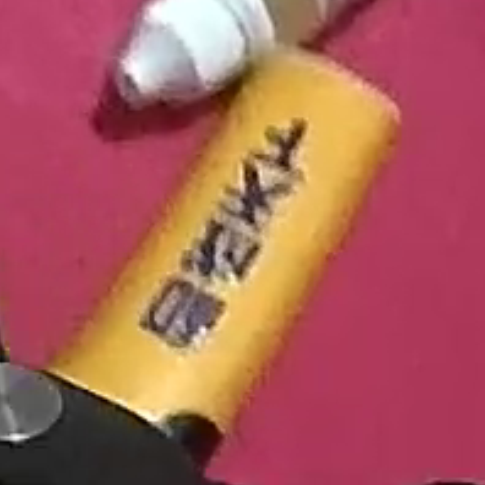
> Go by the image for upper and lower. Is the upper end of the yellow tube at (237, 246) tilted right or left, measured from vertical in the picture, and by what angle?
32 degrees right
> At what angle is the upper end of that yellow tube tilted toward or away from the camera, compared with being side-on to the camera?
31 degrees away from the camera
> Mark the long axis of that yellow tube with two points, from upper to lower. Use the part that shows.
(341, 67) and (125, 419)
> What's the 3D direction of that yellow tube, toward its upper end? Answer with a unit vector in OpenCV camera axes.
(0.44, -0.74, 0.51)
